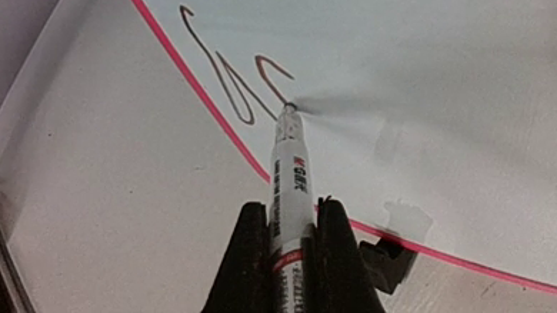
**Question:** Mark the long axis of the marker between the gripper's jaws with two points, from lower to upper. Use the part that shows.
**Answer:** (292, 312) and (292, 103)

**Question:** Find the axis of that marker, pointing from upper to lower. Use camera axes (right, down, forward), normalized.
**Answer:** x=-0.03, y=0.50, z=-0.87

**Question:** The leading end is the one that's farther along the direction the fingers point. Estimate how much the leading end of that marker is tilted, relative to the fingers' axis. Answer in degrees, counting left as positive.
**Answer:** 0

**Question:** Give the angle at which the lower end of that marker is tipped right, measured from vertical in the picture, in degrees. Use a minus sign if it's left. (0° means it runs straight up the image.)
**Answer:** 0

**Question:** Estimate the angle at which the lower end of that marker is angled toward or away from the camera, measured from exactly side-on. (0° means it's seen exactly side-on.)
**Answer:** 58 deg toward the camera

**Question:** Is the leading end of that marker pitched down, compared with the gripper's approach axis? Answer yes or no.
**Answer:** Yes

